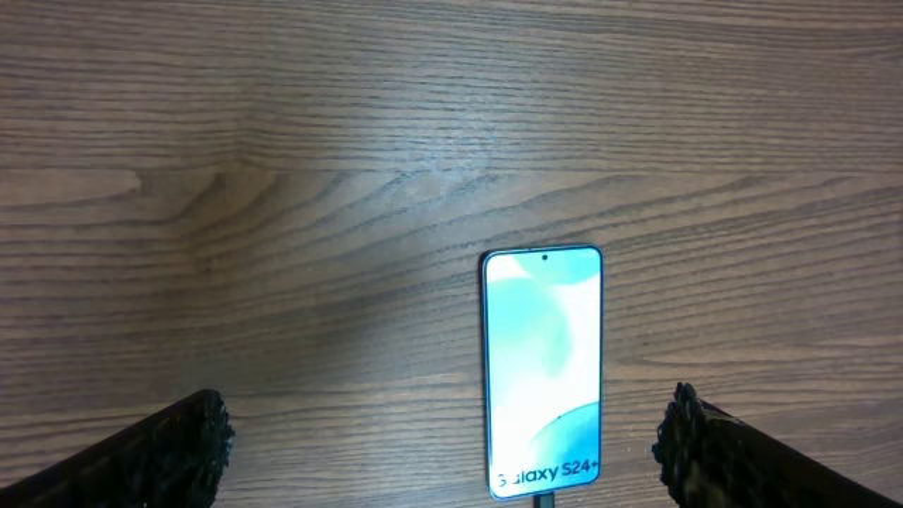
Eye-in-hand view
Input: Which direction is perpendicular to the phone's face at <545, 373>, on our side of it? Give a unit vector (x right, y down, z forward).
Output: (0.20, 0.14, -0.97)
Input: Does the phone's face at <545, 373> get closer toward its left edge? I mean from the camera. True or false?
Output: True
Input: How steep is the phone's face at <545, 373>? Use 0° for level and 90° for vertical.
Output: 0 deg
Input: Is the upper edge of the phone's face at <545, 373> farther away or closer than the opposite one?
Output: Closer
